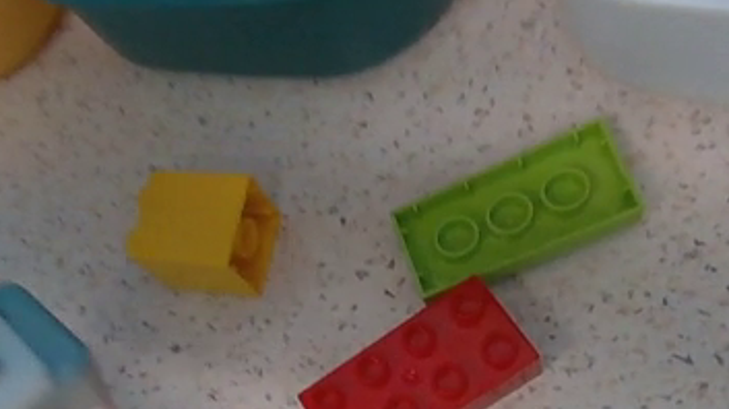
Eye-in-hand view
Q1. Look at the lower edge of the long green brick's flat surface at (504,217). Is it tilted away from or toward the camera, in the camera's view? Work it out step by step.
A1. Normal (right, down, forward): [-0.23, -0.43, -0.87]
Result: Toward.

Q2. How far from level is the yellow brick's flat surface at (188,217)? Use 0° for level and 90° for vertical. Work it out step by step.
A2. Normal (right, down, forward): [-0.23, -0.40, -0.89]
Up: [-0.24, -0.42, -0.88]
Result: 1°.

